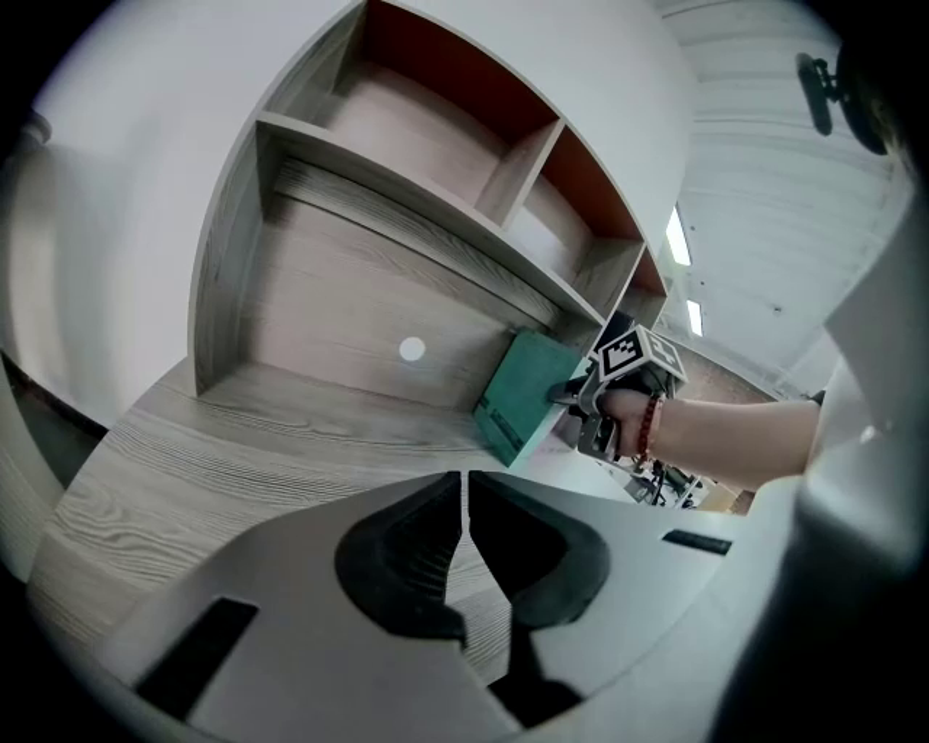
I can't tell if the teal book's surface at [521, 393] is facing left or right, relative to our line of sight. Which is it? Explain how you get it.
Normal (right, down, forward): (-0.81, -0.28, -0.51)
Result: left
